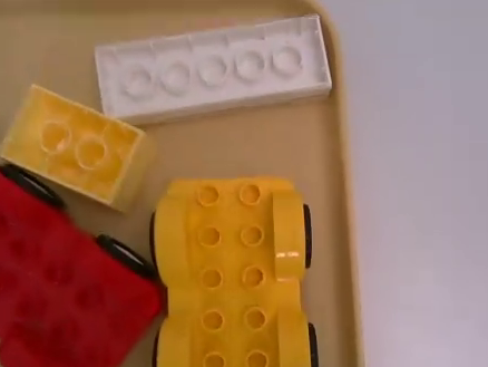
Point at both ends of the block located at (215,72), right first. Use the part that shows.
(329,50) and (99,95)
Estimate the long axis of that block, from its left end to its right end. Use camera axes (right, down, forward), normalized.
x=0.98, y=-0.20, z=-0.01
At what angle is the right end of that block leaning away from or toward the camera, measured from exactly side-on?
toward by 1 deg
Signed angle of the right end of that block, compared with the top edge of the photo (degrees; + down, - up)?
-11
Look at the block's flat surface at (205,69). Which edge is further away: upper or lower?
upper
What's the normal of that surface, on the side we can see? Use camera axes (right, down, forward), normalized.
x=-0.06, y=-0.23, z=-0.97
